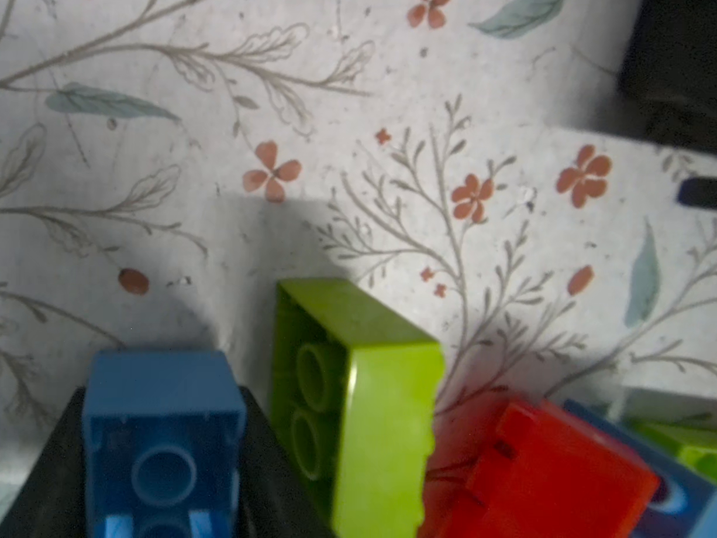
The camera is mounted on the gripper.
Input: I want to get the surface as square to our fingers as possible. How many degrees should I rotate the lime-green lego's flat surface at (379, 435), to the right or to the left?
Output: Turn it 9° to the left
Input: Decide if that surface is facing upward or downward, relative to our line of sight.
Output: Downward
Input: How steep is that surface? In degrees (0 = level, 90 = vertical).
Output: 1°
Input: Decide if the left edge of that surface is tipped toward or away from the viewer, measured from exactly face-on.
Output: Toward the viewer
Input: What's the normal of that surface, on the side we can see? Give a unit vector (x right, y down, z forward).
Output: x=0.57, y=0.31, z=-0.76
